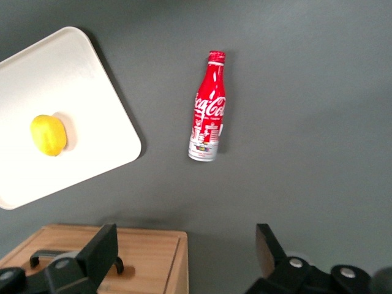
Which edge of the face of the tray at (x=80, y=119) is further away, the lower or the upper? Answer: Lower
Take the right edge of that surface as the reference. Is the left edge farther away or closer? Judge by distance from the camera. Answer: Farther away
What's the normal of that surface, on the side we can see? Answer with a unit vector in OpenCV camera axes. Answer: (-0.09, 0.26, -0.96)
